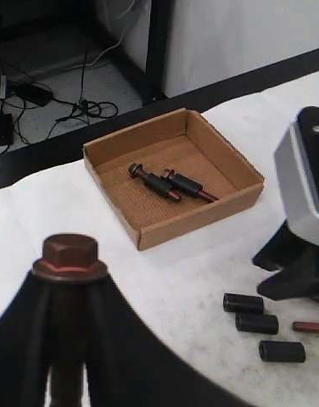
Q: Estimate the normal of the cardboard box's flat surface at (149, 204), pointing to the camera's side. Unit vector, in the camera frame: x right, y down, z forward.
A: (0.07, -0.63, -0.77)
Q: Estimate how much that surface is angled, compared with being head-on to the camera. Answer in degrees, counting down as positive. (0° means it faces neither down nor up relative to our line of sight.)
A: -39
